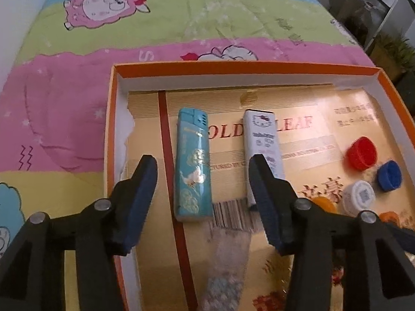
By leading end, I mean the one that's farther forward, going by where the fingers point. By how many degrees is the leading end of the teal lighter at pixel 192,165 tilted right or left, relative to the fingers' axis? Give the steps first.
Ends: upper 193,108; lower 191,222
Axis, lower to upper (right, down, forward): (-0.02, -0.90, 0.44)
Fingers: (-0.02, -0.48, 0.87)
Result: Left by 1 deg
